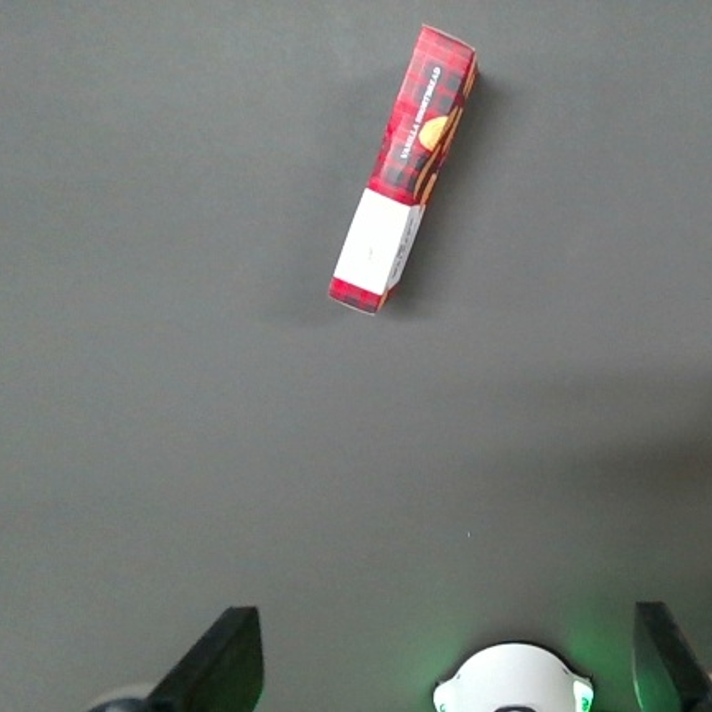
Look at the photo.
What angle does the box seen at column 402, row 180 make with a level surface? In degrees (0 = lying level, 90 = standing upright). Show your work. Ends: lower column 353, row 307; upper column 456, row 38
Axis, upper to lower (right, down, forward): [-0.35, 0.89, 0.28]
Up: [-0.20, 0.26, -0.95]
Result: 2°
